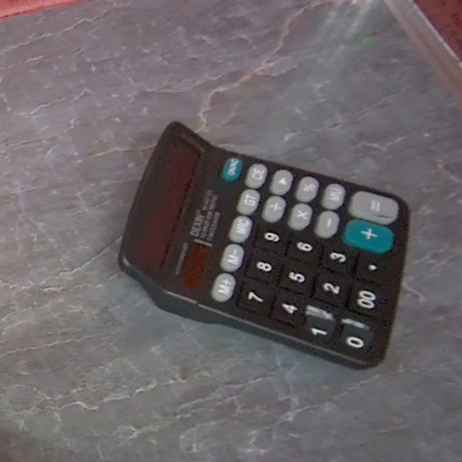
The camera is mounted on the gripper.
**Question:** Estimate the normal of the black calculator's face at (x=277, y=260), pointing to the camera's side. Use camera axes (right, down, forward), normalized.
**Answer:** x=0.40, y=-0.55, z=-0.73

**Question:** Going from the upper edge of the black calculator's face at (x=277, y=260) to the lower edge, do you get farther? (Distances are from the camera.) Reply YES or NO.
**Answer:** NO

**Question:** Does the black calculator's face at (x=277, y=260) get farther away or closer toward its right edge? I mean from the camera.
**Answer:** farther away

